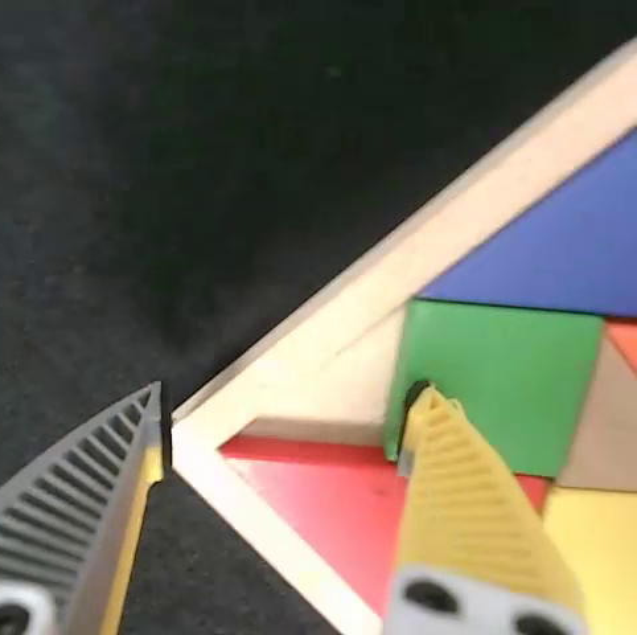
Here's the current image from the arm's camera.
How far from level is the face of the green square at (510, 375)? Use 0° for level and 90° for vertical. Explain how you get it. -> Normal (right, down, forward): x=0.06, y=0.27, z=-0.96
Up: x=0.09, y=0.27, z=-0.96
Result: 1 degree
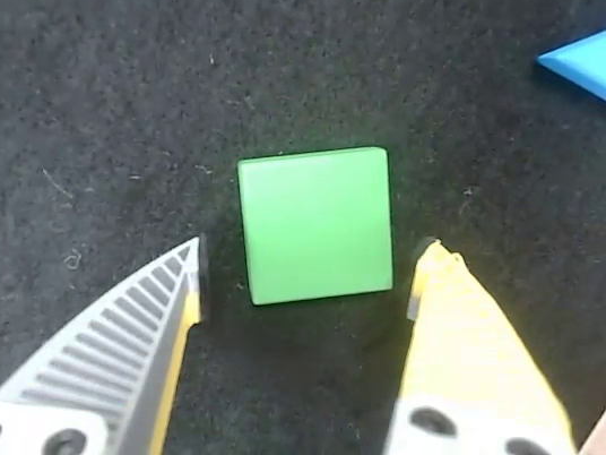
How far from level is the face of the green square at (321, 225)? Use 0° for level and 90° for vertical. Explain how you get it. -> Normal (right, down, forward): x=0.13, y=0.23, z=-0.97
Up: x=0.18, y=0.20, z=-0.96
Result: 3 degrees
